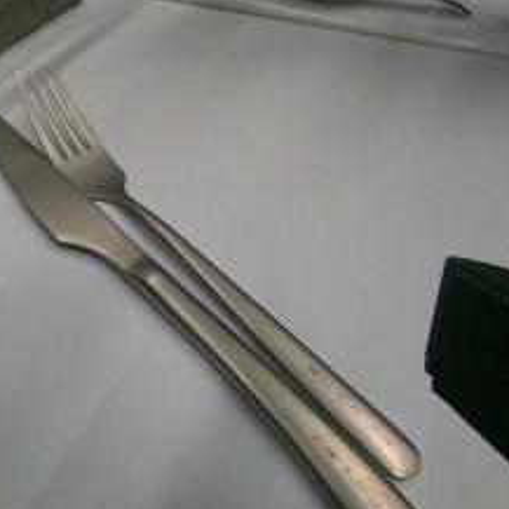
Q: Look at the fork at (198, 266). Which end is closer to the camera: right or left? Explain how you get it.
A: Ends: left (7, 85); right (416, 472)
Axis, right to left (right, down, forward): [-0.72, -0.64, 0.29]
Result: right
